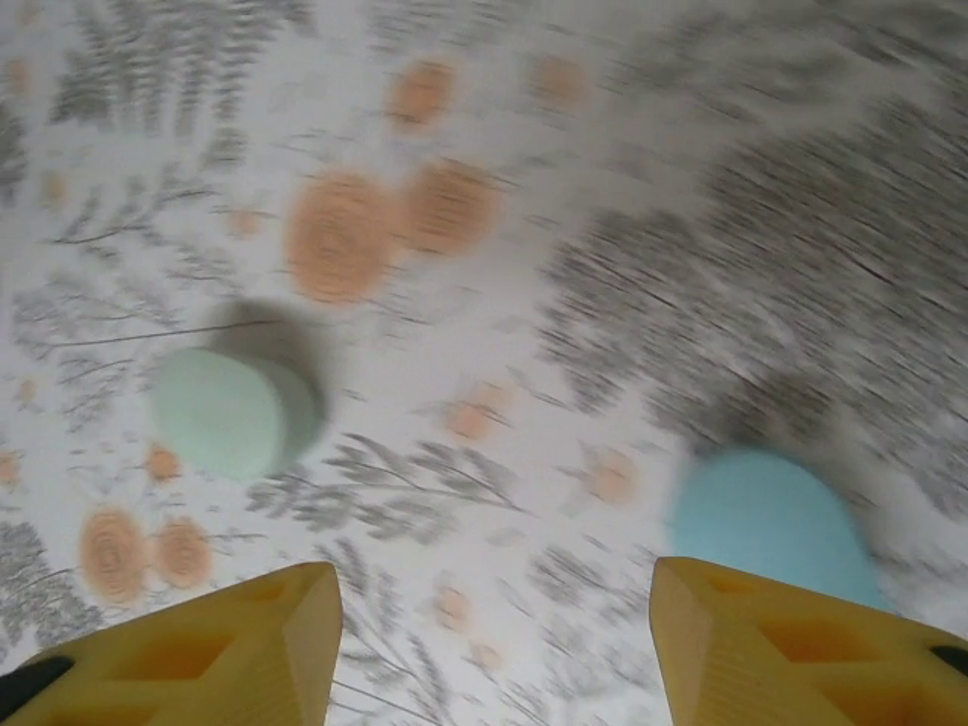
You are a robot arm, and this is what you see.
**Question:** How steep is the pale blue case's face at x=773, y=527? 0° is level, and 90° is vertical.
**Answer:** 3 degrees

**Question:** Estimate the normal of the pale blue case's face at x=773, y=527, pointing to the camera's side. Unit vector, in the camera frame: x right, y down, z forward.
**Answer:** (-0.37, -0.04, -0.93)

